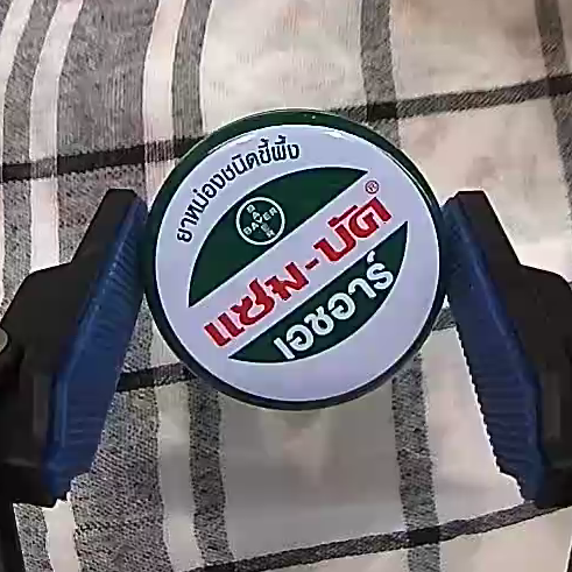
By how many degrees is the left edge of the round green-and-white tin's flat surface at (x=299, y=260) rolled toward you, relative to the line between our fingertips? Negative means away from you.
-1
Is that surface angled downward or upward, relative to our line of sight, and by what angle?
downward by 6 degrees
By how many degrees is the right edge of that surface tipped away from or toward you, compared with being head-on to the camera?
away from me by 1 degree
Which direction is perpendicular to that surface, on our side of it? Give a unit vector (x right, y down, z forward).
x=-0.01, y=0.15, z=-0.99
